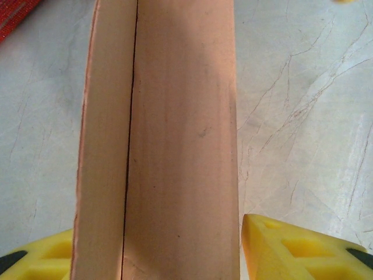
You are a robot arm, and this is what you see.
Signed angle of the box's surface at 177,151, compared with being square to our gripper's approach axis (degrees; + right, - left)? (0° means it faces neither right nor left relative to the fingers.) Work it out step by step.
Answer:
Normal (right, down, forward): [-0.03, -0.18, -0.98]
Fingers: [-0.02, -0.44, 0.90]
Result: -3
